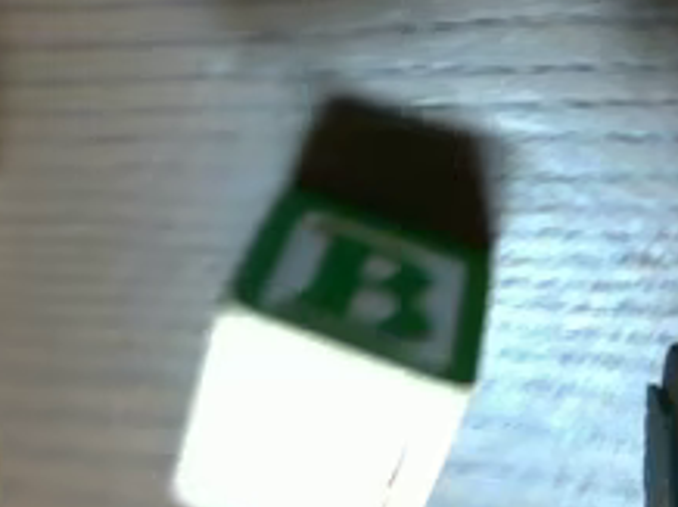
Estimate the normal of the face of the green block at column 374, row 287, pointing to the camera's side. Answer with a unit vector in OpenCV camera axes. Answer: x=0.23, y=-0.80, z=-0.56
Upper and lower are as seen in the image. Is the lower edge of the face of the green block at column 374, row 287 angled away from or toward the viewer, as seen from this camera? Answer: Toward
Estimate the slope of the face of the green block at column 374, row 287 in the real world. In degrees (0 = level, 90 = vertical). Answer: 89 degrees
